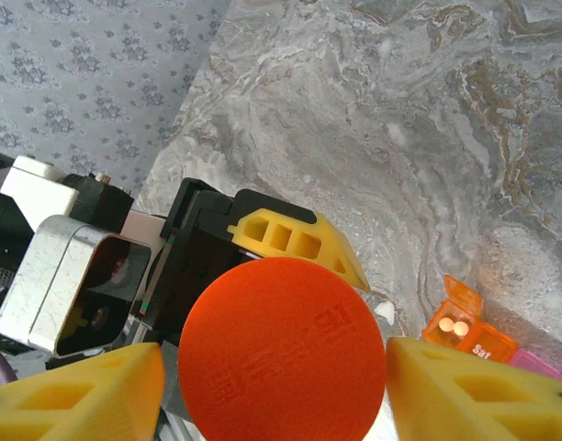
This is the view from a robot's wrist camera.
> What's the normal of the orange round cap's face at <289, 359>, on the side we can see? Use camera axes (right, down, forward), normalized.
(-0.06, -0.20, -0.98)
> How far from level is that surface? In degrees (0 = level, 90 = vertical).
35 deg.
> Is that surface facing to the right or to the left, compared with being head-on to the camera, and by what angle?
2 deg left.
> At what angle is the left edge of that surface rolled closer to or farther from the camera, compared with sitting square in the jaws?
5 deg farther.
